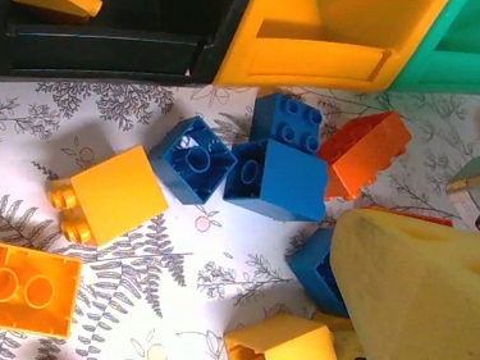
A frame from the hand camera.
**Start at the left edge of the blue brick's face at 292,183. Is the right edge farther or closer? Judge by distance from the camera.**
Farther

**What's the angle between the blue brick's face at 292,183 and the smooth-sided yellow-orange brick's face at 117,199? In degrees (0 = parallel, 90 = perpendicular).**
1 deg

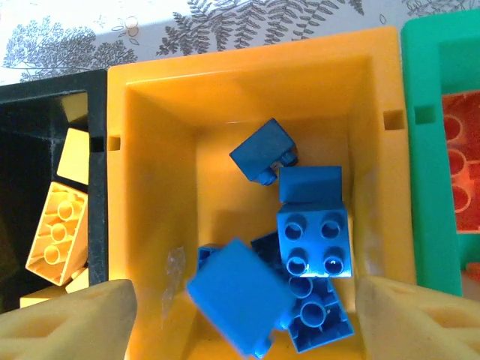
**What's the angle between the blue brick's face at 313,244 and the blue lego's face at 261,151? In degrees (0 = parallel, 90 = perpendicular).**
2 deg

